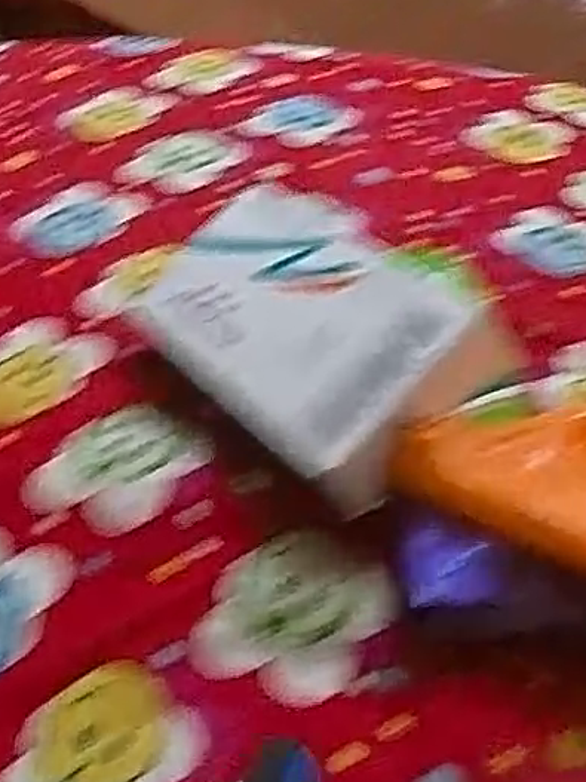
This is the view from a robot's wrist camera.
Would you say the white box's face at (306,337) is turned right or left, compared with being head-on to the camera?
Left.
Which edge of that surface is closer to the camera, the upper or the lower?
Lower.
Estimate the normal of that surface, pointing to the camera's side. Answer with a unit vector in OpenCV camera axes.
[-0.42, -0.51, -0.75]
